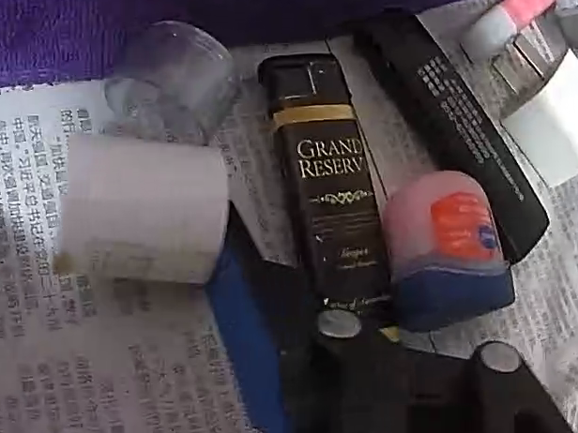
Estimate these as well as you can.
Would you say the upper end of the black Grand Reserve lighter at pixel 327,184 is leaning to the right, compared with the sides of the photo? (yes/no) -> No
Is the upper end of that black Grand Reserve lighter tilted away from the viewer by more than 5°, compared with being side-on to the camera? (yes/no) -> Yes
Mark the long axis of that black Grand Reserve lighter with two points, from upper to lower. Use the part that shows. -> 293,51 and 353,318
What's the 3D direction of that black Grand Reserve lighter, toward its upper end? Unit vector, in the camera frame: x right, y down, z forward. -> (-0.20, -0.95, 0.22)
